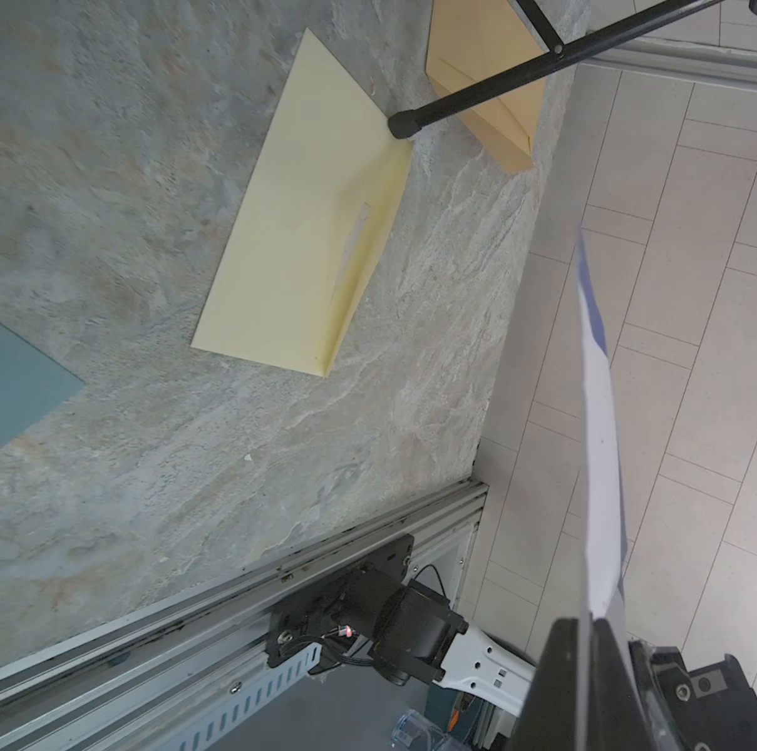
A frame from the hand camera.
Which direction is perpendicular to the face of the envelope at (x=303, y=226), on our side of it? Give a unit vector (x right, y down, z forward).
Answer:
[0.69, 0.31, -0.65]
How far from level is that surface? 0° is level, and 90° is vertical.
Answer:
0 degrees
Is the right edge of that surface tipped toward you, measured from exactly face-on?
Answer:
No
